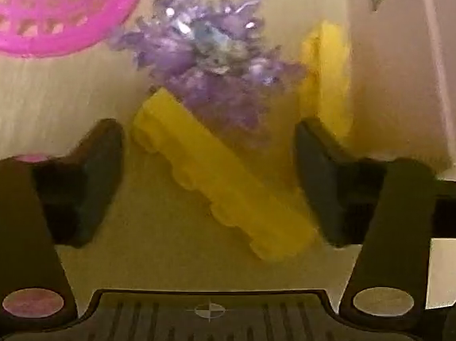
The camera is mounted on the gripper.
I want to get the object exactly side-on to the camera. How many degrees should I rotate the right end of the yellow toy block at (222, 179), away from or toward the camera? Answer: 0 degrees
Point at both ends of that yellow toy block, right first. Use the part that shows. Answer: (304, 250) and (142, 105)
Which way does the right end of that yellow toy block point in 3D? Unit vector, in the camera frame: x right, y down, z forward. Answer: [0.74, 0.68, 0.00]
